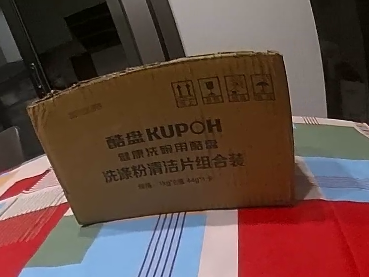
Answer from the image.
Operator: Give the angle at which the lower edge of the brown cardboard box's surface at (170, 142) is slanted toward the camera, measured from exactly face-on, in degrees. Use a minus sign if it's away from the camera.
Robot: -20
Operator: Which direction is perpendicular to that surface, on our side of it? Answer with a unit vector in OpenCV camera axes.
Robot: x=-0.08, y=0.32, z=-0.94
